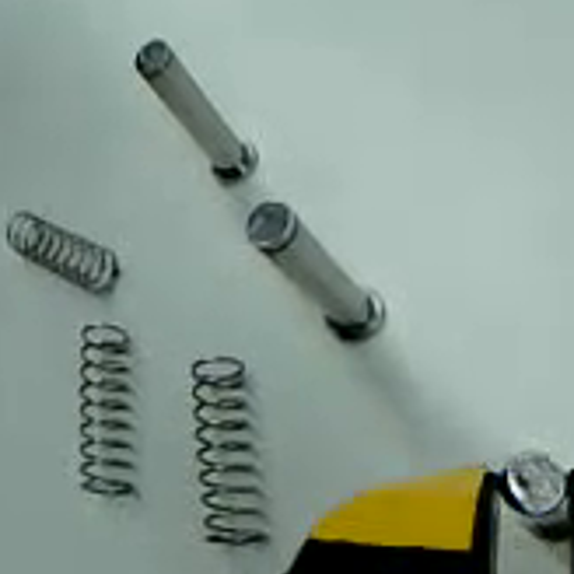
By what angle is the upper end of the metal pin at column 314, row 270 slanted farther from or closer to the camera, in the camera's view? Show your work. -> Ends: upper column 254, row 207; lower column 375, row 331
Axis, lower to upper (right, down, forward): (-0.42, -0.38, -0.83)
Result: 58° closer to the camera.
